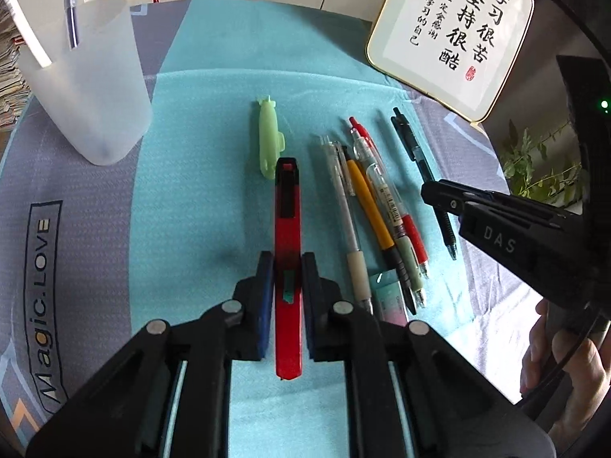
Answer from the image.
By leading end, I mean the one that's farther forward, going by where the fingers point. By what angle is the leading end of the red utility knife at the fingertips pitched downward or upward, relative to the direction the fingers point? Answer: Up by 49°
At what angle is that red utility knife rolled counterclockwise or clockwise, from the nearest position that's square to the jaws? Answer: CCW by 1°
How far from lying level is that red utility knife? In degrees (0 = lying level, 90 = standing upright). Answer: 3°
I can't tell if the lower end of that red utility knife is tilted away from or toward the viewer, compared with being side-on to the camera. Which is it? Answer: Toward
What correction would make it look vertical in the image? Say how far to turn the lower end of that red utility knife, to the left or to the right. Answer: Turn it left by 1°
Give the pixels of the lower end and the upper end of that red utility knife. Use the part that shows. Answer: (289,379) and (286,157)
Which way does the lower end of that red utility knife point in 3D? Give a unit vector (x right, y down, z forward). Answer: x=0.04, y=0.95, z=-0.32
